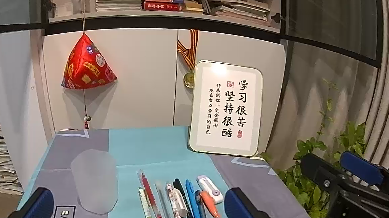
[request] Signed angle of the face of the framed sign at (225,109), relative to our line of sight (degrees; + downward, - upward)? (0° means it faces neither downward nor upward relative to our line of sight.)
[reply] -4
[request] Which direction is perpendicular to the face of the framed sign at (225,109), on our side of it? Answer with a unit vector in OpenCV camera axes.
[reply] x=0.05, y=-0.07, z=-1.00
